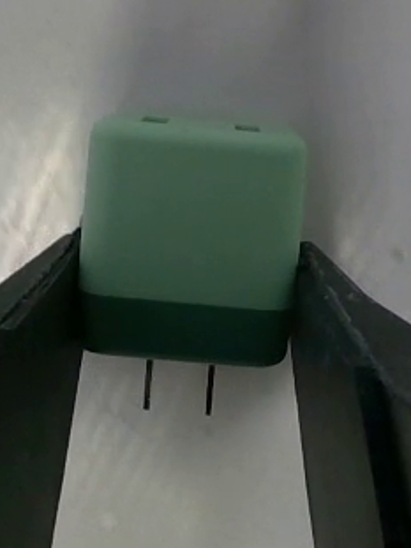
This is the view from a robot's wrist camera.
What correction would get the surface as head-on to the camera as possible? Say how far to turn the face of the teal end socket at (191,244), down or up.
turn it up by 10 deg
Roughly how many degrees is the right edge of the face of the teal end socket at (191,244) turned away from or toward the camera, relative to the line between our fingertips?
away by 2 deg
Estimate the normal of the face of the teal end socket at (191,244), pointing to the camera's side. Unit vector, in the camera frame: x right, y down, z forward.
(0.01, 0.22, -0.98)
